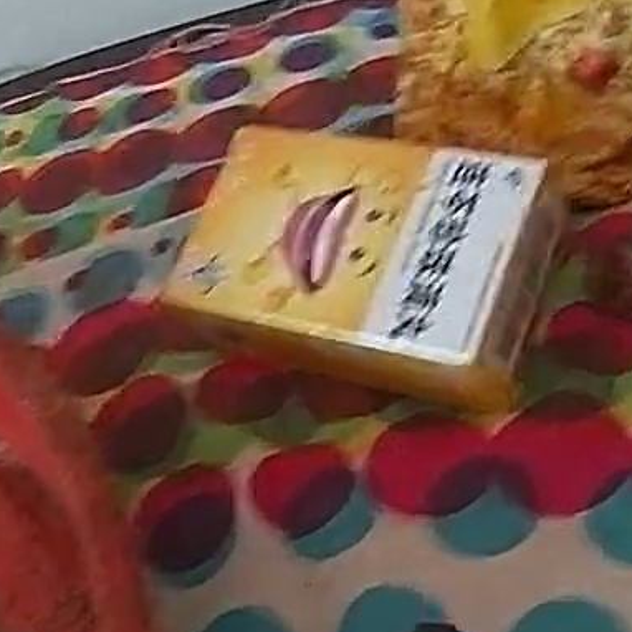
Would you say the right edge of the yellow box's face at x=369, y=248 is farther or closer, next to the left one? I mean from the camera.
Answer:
Closer.
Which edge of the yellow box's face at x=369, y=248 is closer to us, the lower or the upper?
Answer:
Lower.
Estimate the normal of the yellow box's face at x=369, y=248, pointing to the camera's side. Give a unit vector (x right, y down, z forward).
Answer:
x=-0.41, y=-0.44, z=-0.80
